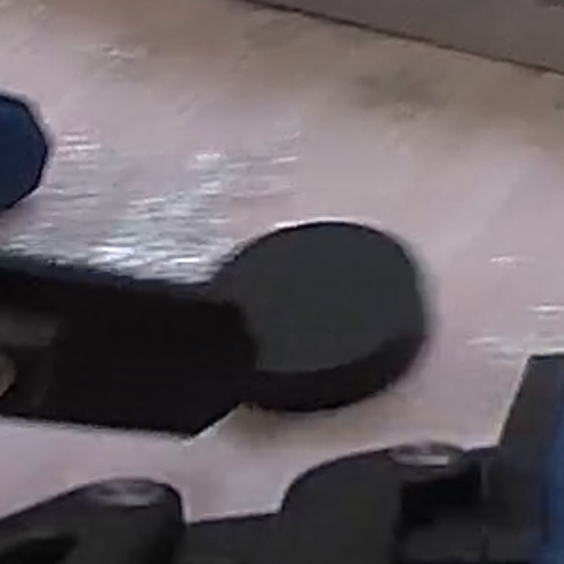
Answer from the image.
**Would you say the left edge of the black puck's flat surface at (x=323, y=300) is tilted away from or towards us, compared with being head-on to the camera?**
away from us

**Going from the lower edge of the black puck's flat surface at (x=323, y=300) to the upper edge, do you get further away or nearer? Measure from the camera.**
further away

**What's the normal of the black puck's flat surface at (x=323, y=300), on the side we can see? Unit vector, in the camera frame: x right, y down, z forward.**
x=-0.14, y=-0.76, z=-0.64

